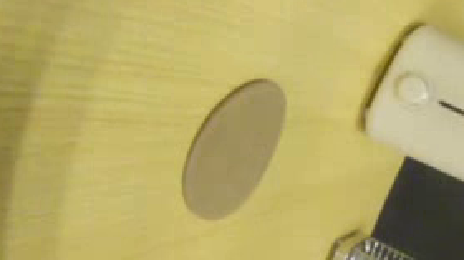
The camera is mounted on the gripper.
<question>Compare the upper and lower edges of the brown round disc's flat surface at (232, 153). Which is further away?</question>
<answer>the lower edge</answer>
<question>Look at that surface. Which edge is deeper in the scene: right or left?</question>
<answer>the right edge</answer>
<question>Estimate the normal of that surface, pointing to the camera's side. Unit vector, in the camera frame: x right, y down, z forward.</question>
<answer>x=0.75, y=0.41, z=-0.52</answer>
